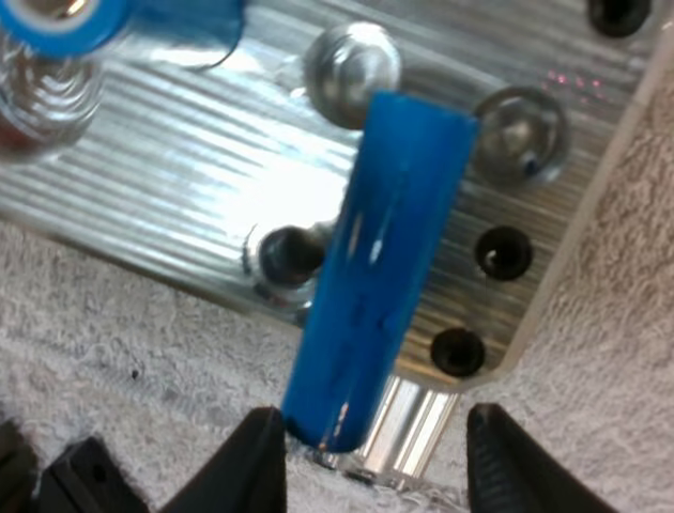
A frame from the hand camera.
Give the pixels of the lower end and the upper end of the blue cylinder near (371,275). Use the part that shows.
(313,447) and (430,103)

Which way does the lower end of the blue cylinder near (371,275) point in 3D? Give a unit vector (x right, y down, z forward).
x=-0.29, y=0.91, z=0.30

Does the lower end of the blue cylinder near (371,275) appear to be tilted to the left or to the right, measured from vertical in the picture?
Left

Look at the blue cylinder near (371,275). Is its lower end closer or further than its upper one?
Further

